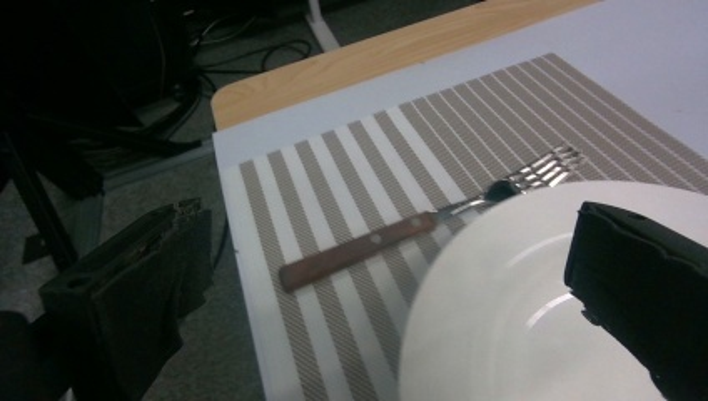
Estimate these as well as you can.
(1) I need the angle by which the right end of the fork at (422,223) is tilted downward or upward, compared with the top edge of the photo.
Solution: 22 degrees upward.
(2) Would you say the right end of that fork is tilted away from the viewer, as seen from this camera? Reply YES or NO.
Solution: YES
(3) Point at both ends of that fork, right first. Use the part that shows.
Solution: (583,157) and (280,280)
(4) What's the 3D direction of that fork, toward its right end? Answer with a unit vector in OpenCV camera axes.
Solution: [0.92, -0.34, 0.19]
